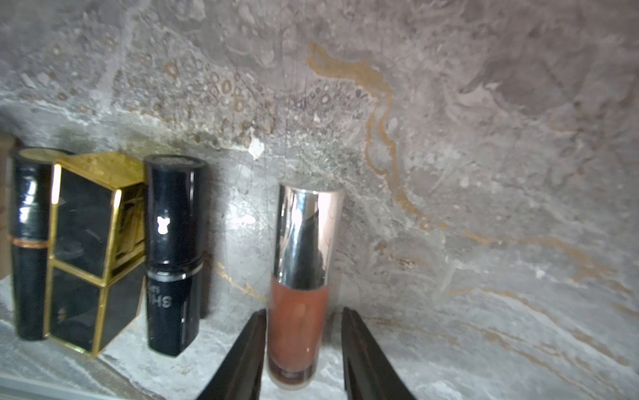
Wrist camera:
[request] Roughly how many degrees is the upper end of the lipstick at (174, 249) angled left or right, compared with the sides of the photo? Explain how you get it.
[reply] Ends: upper (179, 155); lower (169, 357)
Result: Right by 3°.
